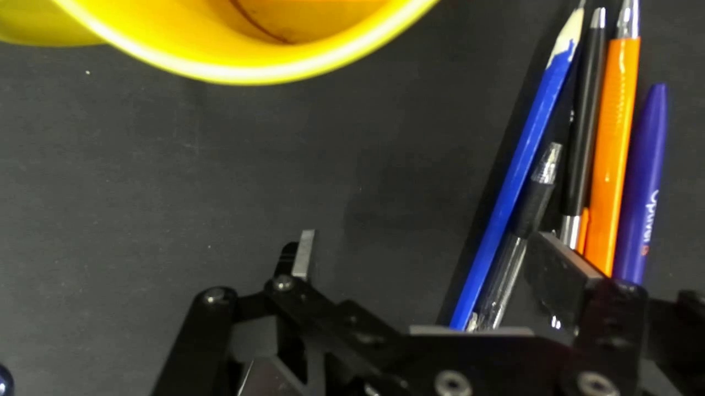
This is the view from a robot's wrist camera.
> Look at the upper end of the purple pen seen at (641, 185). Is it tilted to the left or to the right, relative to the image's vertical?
To the right.
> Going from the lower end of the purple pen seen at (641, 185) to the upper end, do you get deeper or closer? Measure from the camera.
Closer.
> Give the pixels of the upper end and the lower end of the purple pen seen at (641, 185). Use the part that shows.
(658, 83) and (626, 281)
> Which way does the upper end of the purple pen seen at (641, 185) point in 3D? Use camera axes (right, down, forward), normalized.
[-0.03, -0.97, -0.25]
